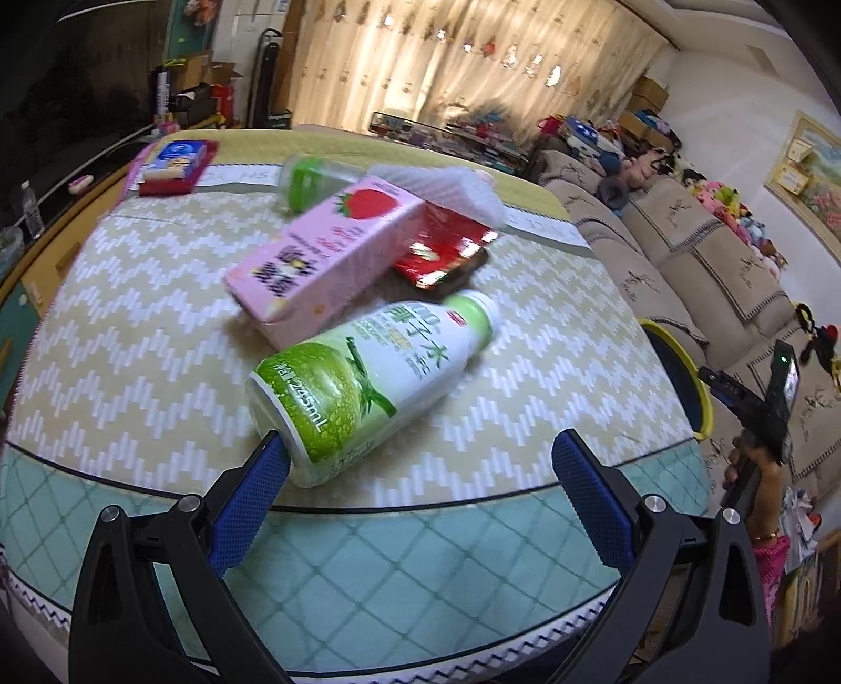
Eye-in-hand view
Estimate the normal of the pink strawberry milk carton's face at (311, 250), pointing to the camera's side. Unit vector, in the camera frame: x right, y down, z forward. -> x=0.09, y=-0.43, z=-0.90
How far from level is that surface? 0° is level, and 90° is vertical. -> 18 degrees.
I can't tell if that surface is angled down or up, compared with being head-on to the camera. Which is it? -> Up.
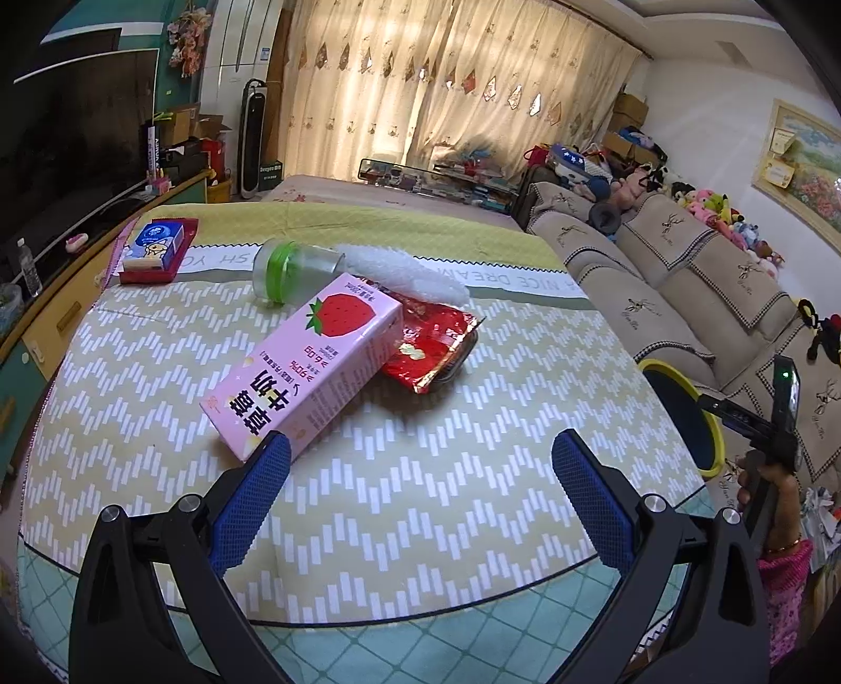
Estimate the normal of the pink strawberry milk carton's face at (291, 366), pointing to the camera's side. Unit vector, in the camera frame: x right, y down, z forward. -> x=0.02, y=-0.55, z=-0.83
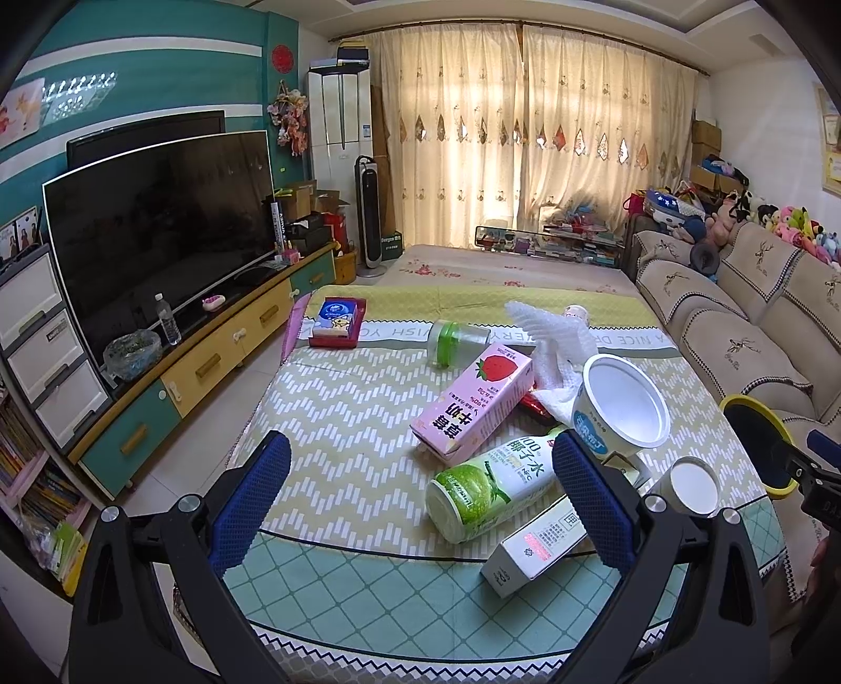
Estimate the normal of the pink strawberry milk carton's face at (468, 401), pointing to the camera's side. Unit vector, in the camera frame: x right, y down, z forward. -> x=-0.31, y=-0.68, z=-0.66
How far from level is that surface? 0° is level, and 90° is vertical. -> 19 degrees.
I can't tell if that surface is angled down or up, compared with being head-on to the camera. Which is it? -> Up.
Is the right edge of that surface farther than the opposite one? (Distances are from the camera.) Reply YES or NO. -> NO
